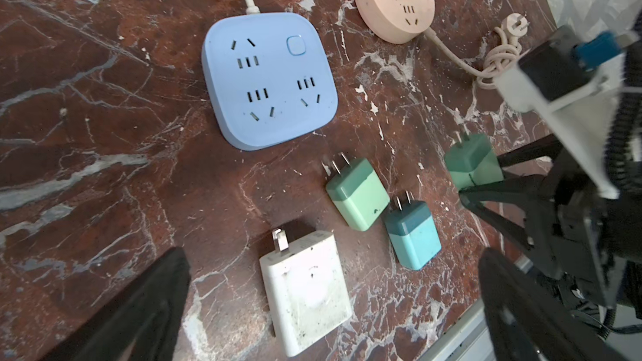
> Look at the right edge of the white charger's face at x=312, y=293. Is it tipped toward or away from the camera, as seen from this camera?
away from the camera
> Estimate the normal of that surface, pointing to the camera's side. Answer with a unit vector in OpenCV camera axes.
x=0.44, y=-0.02, z=-0.90
